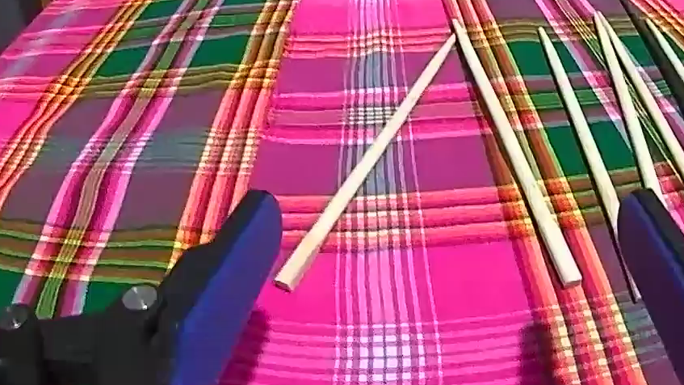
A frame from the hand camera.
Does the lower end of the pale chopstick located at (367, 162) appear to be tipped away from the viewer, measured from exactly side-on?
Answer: No
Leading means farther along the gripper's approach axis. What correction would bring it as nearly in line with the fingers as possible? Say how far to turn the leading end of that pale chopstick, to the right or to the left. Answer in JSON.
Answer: {"turn": "left", "degrees": 20}
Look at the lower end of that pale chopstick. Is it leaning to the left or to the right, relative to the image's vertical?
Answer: Left
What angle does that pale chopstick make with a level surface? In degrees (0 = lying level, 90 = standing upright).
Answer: 1 degree
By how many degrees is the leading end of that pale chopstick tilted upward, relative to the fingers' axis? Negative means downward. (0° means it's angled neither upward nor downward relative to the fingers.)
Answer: 16
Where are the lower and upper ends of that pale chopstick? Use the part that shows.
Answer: (280, 288) and (455, 36)
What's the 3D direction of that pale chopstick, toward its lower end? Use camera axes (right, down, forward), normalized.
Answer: x=-0.47, y=0.67, z=-0.57
